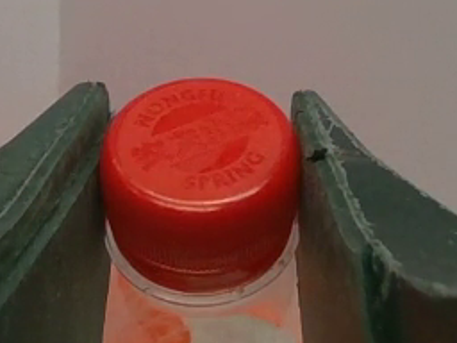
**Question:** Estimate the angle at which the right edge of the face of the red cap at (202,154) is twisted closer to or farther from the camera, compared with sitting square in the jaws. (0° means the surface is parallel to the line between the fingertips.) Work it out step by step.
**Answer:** Normal (right, down, forward): x=-0.03, y=-0.61, z=-0.79
Line between the fingertips: x=1.00, y=0.01, z=-0.01
Result: 1 degree closer to the camera

